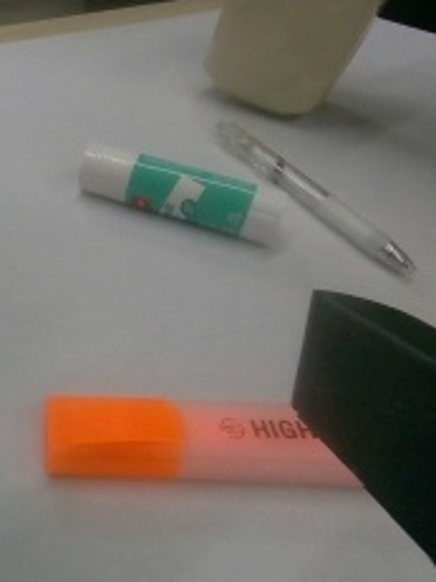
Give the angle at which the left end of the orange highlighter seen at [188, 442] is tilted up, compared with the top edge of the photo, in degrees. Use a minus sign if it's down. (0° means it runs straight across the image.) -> 3
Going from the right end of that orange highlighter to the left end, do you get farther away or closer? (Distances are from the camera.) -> Closer.
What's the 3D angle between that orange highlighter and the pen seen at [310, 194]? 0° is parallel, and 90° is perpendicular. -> 71°.
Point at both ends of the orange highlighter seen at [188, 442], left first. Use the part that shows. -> [45, 436] and [355, 450]
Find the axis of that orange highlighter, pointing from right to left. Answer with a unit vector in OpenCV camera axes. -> (-0.92, -0.05, -0.39)
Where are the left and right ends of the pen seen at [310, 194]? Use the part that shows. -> [217, 125] and [414, 271]
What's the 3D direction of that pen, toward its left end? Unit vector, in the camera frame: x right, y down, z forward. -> (-0.55, -0.65, 0.53)
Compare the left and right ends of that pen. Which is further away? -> Left.
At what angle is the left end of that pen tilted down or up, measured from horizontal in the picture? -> Up by 37°.
